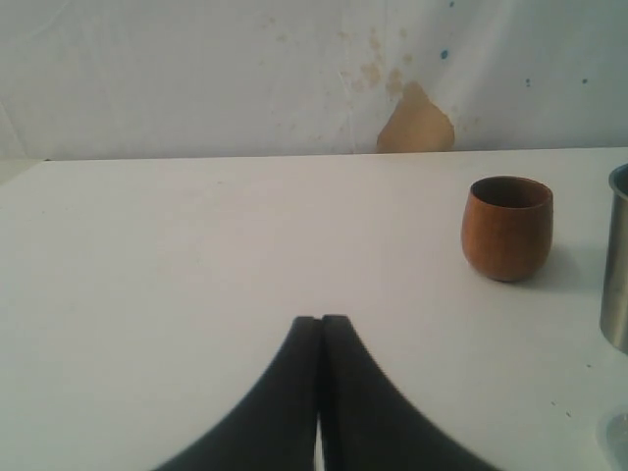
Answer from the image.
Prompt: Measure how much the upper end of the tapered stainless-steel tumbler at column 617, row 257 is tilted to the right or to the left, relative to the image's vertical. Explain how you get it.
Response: Ends: upper column 622, row 164; lower column 612, row 351
Result: To the right by 3°.

